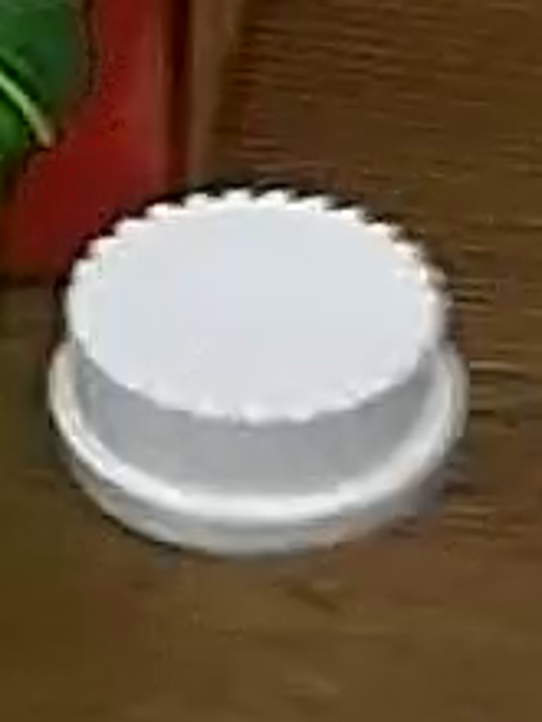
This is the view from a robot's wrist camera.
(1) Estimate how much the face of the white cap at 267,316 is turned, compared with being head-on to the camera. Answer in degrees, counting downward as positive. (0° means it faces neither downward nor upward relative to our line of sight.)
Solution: -49
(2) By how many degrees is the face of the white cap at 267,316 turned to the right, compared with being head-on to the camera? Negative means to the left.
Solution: 1
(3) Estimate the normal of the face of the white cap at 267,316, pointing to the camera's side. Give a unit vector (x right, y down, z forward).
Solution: [0.01, -0.74, -0.67]
